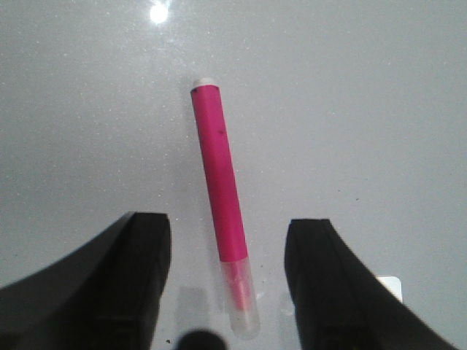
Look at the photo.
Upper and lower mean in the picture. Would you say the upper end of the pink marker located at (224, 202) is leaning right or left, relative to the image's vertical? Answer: left
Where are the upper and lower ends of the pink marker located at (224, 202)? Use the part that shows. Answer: (203, 78) and (248, 338)
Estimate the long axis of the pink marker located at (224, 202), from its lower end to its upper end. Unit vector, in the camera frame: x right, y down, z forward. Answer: [-0.17, -0.98, -0.04]
